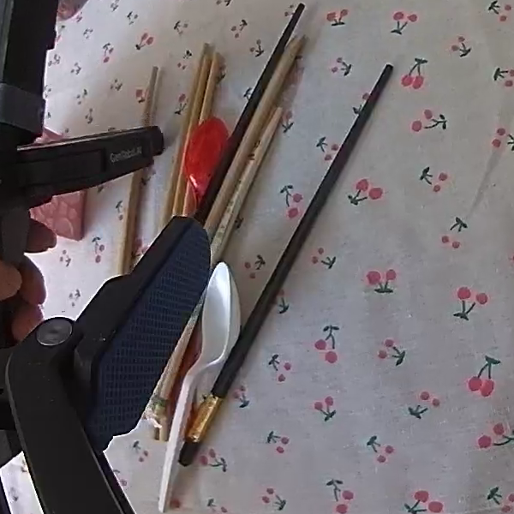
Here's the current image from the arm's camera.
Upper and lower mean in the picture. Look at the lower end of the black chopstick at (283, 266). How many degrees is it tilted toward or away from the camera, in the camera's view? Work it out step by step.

Ends: lower (181, 464); upper (391, 65)
Axis, upper to lower (right, down, forward): (-0.47, 0.87, 0.14)
Result: 9° away

